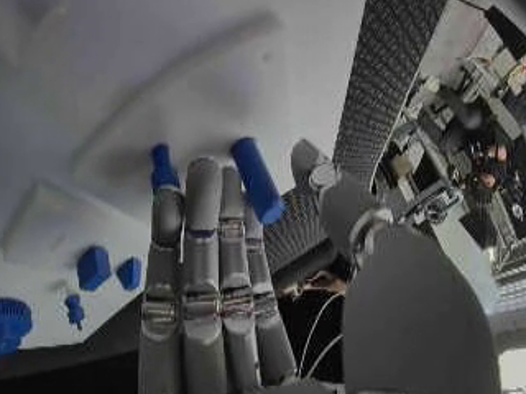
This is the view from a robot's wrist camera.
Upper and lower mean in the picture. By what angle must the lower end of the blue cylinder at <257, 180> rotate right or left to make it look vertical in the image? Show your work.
Ends: lower <274, 220>; upper <240, 139>
Result: Turn it left by 22 degrees.
